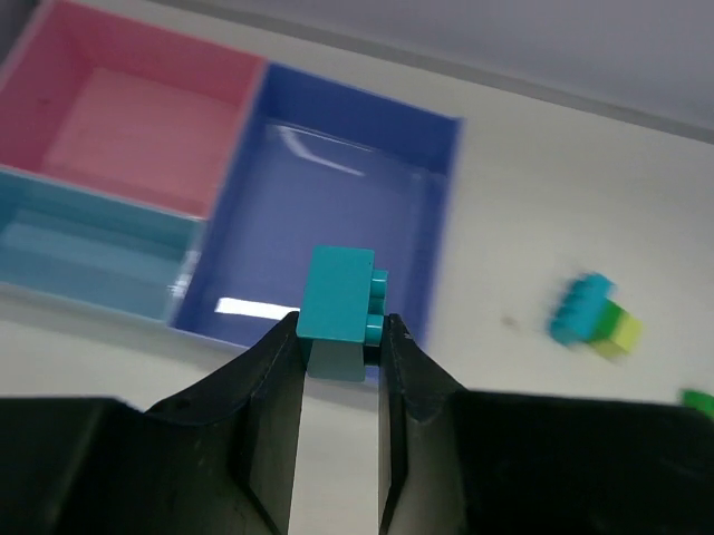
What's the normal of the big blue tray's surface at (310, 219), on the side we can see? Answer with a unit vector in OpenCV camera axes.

(0.18, -0.32, -0.93)

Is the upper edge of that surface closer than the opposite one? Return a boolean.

False

